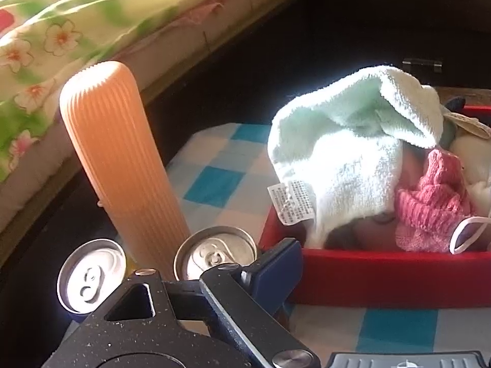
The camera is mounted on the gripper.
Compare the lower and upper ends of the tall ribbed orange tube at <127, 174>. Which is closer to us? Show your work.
Ends: lower <178, 276>; upper <91, 66>
Axis, upper to lower (right, down, forward): [0.20, 0.77, 0.61]
Result: Upper

